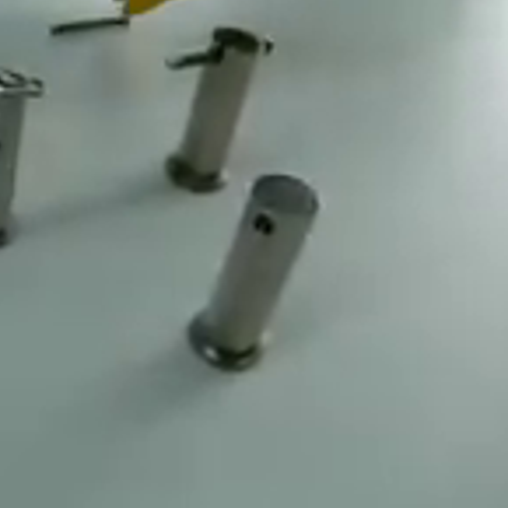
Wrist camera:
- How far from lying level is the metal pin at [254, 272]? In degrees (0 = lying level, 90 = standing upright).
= 89°
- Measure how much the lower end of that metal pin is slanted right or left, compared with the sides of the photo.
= Left by 24°
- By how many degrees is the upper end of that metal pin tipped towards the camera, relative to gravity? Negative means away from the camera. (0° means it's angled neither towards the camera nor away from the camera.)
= -1
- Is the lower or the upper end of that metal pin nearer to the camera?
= Upper
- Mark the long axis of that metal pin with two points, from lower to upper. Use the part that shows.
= [212, 364] and [295, 178]
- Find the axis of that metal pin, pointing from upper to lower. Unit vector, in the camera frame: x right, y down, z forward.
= (-0.30, 0.71, 0.64)
